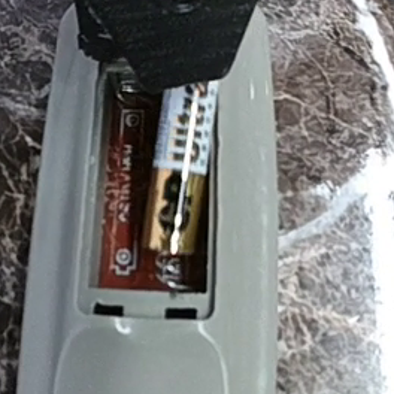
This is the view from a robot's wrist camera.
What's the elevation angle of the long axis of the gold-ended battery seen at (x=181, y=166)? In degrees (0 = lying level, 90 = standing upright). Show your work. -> Ends: upper (x=192, y=78); lower (x=168, y=254)
Axis, lower to upper (right, down, forward): [0.14, -0.99, 0.00]
Up: [0.01, -0.32, -0.95]
Result: 18 degrees
